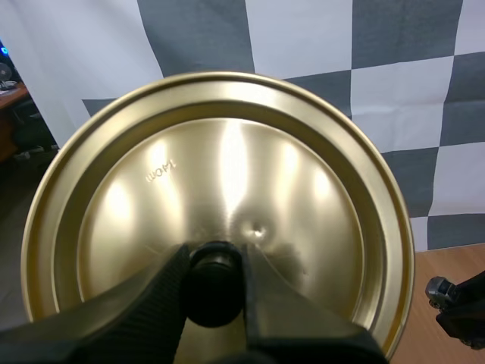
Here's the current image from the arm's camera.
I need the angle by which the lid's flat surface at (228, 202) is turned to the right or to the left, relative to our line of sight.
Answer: 3 deg to the left.
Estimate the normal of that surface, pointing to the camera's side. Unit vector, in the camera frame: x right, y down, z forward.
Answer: [-0.01, -0.04, -1.00]
